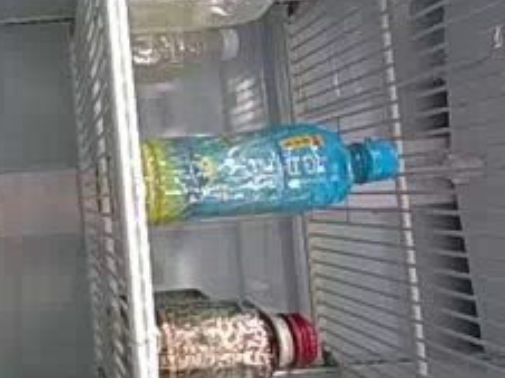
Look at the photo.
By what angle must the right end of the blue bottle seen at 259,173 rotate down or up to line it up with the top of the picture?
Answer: Turn it down by 5 degrees.
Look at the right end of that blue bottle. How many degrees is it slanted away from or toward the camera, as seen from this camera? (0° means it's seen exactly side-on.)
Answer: Away by 26 degrees.
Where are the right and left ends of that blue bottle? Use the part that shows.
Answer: 398,161 and 144,183
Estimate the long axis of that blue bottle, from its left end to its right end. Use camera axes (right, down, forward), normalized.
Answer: (0.91, -0.09, 0.41)
